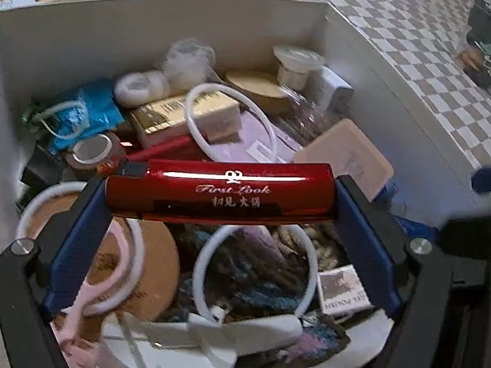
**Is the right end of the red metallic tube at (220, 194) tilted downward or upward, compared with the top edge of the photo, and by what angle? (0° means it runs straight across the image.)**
Downward by 1 deg.

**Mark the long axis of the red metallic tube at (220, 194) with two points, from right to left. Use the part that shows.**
(335, 192) and (105, 188)

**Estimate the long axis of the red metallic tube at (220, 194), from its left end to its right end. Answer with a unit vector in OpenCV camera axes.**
[0.99, 0.01, 0.10]

